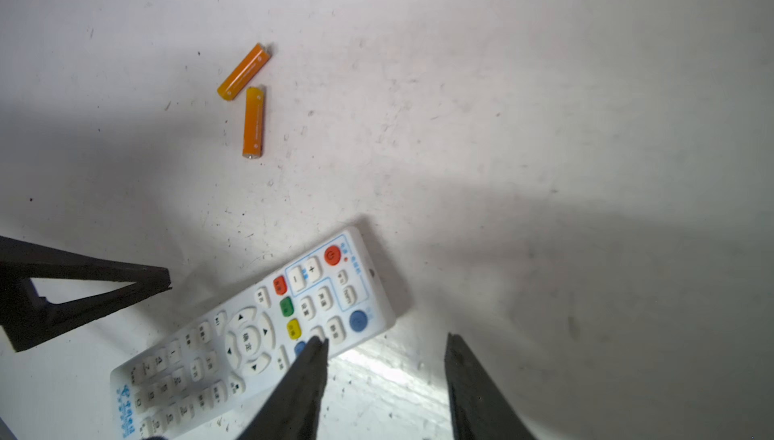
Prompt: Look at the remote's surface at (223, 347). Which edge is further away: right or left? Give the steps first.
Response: Normal (right, down, forward): [-0.29, -0.08, -0.95]
Result: Left

